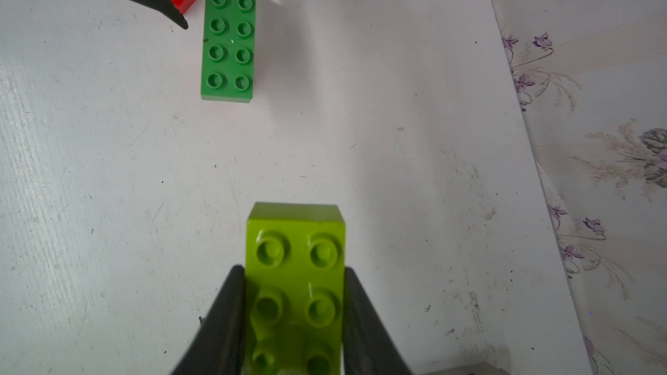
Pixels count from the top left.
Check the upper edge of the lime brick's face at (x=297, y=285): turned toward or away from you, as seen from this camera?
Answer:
toward
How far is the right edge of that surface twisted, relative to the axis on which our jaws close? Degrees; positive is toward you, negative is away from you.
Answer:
-3
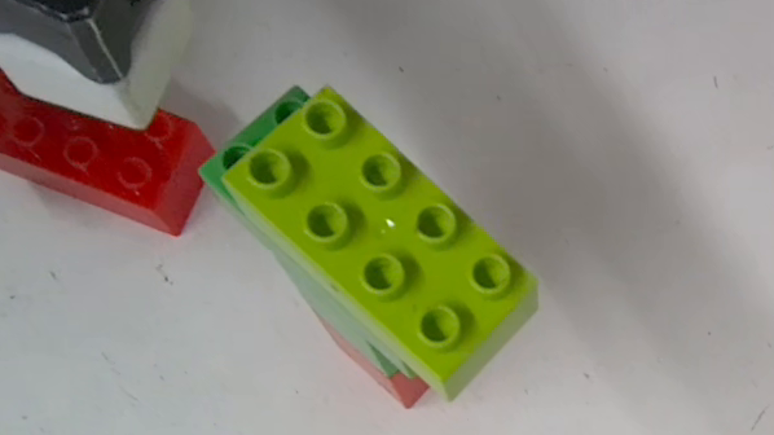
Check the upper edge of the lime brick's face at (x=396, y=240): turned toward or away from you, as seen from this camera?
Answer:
away
